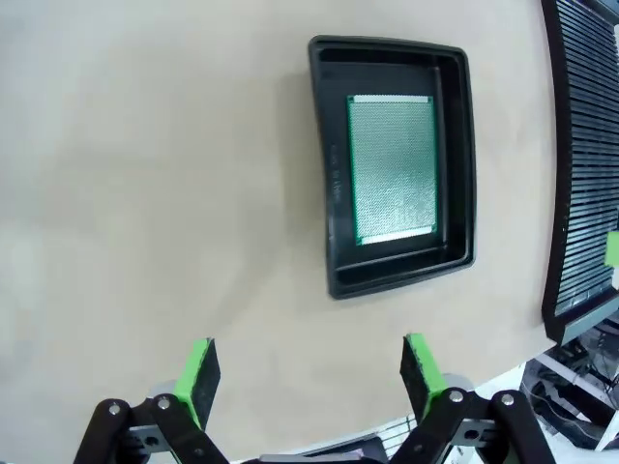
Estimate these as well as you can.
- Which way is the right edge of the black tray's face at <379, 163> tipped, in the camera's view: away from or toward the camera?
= Away.
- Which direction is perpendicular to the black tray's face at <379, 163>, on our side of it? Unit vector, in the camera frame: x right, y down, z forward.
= [0.27, 0.22, -0.94]
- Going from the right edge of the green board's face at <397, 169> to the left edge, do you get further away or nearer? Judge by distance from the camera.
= Nearer.
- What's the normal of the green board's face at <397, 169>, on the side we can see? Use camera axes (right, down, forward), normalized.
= [0.27, 0.22, -0.94]
